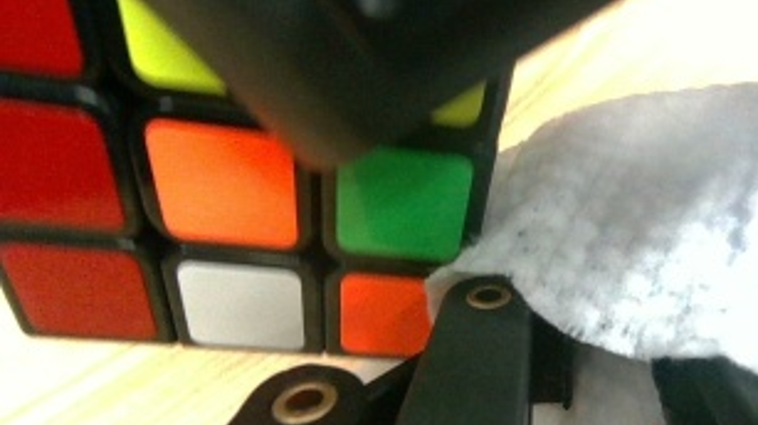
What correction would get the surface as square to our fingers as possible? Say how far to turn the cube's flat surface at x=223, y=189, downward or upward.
Turn it 18° upward
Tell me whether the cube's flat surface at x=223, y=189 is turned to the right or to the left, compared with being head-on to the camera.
To the left
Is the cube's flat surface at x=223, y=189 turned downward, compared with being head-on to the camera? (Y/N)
Y
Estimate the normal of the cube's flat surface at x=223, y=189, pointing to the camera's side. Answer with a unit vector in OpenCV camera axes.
(-0.10, 0.60, -0.80)
